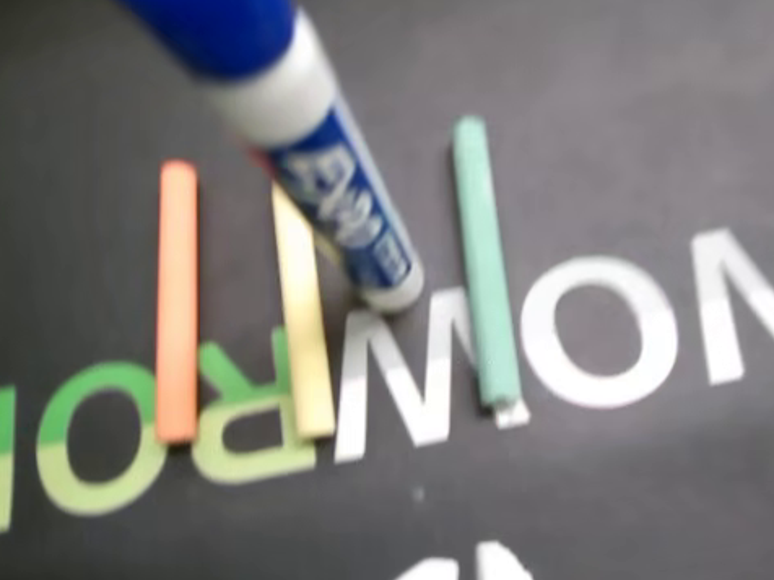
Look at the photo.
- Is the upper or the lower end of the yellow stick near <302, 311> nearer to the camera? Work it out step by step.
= Ends: lower <318, 438>; upper <286, 183>
Axis, upper to lower (right, down, forward): [0.16, 0.92, -0.35]
Result: the lower end
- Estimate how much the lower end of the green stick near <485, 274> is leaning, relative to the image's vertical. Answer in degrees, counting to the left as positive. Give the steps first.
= Ends: lower <506, 427>; upper <464, 116>
Result: -8
